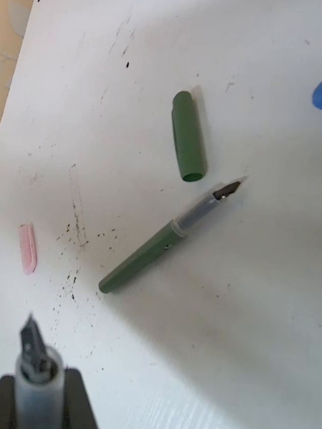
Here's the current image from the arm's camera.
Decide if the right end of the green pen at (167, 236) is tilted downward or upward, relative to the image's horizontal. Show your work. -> Ends: right (242, 175); left (100, 291)
Result: up
